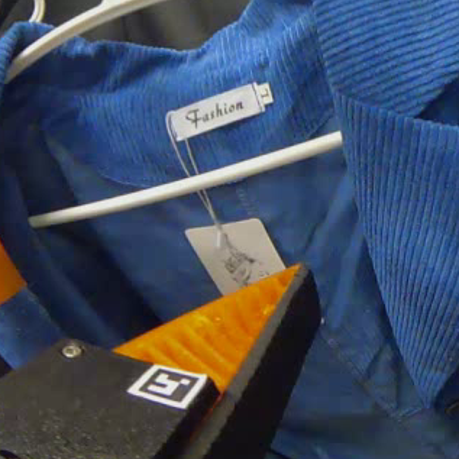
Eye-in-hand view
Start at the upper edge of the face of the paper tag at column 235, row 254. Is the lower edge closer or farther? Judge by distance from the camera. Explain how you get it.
Normal (right, down, forward): x=-0.31, y=0.54, z=-0.78
Result: farther
